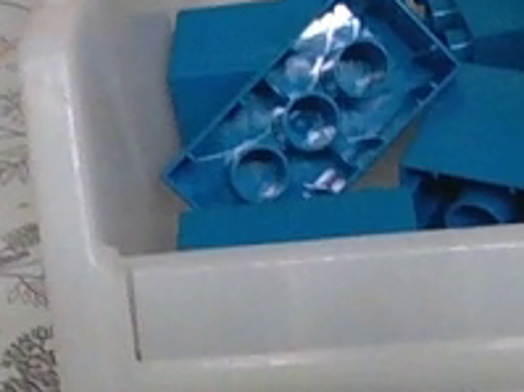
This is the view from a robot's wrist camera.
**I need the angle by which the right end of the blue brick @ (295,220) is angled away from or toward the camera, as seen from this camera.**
Toward the camera by 5 deg.

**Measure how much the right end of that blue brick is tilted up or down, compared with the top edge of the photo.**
Up by 6 deg.

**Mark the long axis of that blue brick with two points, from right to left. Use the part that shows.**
(416,208) and (176,232)

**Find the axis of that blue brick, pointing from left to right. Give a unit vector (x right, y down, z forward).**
[0.99, -0.10, -0.11]

